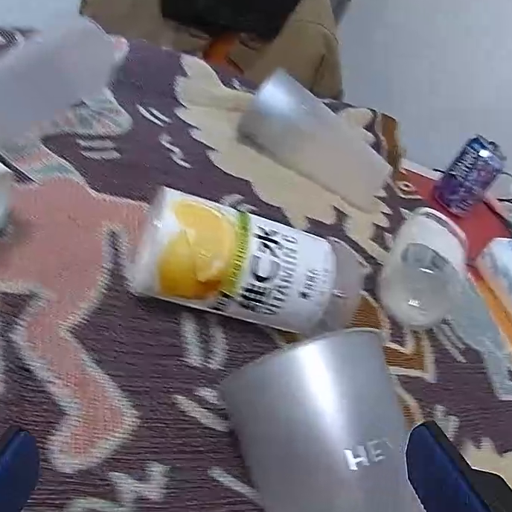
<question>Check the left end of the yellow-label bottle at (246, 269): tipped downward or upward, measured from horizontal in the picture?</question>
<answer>Up.</answer>
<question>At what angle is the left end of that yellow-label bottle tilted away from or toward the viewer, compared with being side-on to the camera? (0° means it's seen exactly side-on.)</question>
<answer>Toward by 19°.</answer>
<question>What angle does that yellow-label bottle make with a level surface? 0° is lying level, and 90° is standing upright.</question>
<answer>1°.</answer>
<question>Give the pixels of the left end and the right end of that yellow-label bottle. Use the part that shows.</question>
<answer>(138, 236) and (353, 303)</answer>
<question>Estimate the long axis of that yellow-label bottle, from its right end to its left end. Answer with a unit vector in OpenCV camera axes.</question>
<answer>[-0.90, -0.29, -0.32]</answer>
